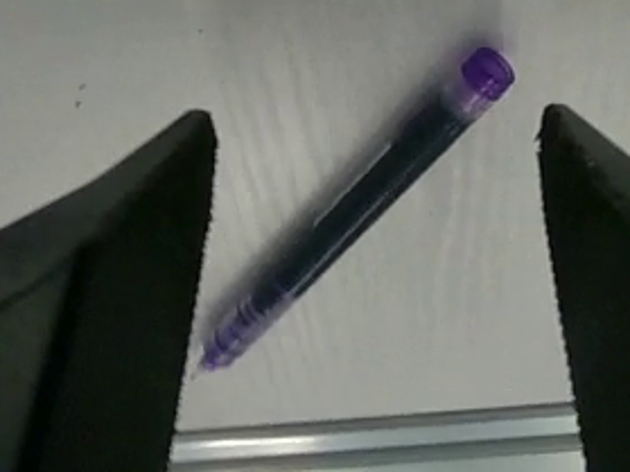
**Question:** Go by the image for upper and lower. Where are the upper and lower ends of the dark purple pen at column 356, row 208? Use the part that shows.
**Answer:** column 501, row 56 and column 200, row 371

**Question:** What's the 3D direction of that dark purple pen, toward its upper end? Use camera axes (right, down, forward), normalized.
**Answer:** [0.53, -0.55, -0.65]

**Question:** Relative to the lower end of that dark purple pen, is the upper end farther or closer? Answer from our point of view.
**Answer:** closer

